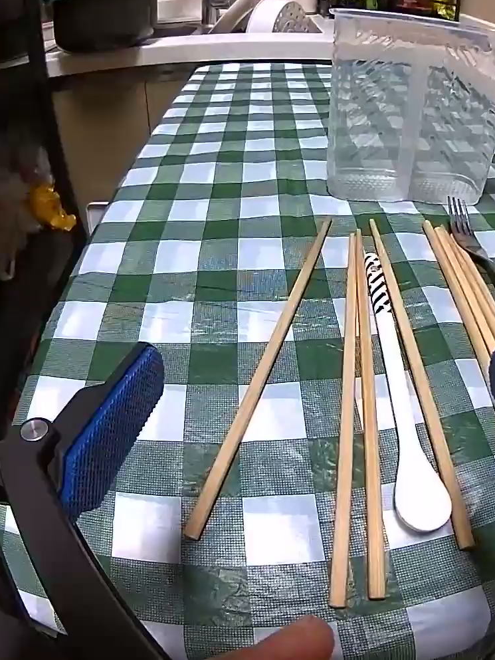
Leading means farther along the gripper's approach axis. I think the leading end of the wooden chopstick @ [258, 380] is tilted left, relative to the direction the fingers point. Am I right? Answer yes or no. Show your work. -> Ends: upper [329, 218]; lower [189, 539]
Axis, lower to upper (right, down, forward): x=0.37, y=-0.73, z=0.58
Fingers: x=0.17, y=-0.49, z=0.85
Result: No
